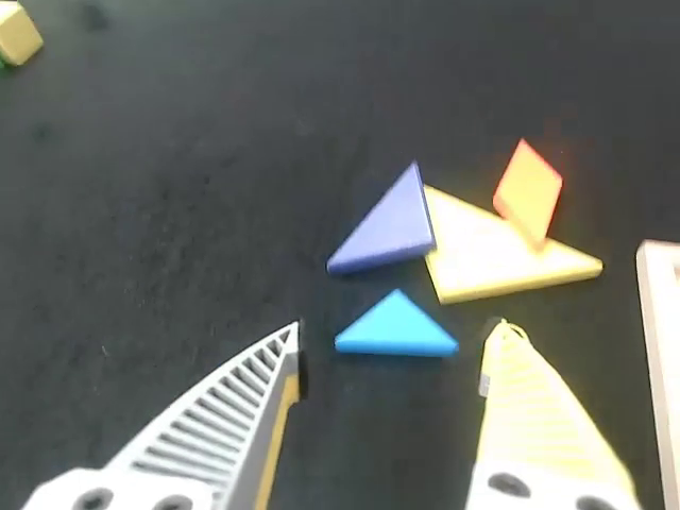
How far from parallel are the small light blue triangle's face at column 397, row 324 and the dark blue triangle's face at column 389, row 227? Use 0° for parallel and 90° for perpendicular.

10 degrees

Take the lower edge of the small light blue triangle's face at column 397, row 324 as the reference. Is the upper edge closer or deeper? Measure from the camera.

Deeper

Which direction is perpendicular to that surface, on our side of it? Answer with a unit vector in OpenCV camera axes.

(-0.07, -0.52, -0.85)

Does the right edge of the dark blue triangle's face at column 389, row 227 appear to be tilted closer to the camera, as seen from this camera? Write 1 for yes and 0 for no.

1

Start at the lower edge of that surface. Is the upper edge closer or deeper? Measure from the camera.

Deeper

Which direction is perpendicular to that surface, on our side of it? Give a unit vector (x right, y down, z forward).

(-0.24, -0.48, -0.84)

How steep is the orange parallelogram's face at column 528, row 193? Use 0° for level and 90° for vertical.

7 degrees

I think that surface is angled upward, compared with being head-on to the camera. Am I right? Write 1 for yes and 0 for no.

1

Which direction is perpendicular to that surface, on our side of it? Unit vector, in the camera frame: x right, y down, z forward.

(-0.02, -0.66, -0.75)

